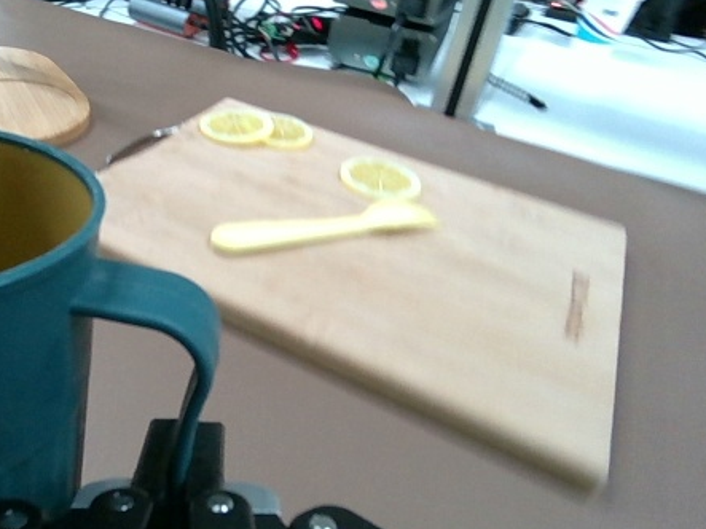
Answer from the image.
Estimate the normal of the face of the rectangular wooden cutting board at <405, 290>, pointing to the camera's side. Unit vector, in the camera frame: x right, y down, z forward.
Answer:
[0.22, -0.78, -0.58]
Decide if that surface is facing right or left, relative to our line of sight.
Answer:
Right.
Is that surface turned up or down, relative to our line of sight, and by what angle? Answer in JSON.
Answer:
{"direction": "up", "degrees": 52}
